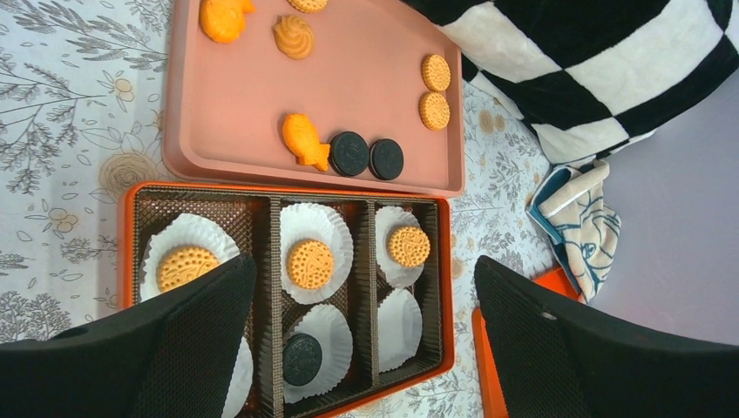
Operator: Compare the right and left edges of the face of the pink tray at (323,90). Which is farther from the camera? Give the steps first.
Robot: Normal (right, down, forward): (0.62, -0.04, -0.79)
Result: right
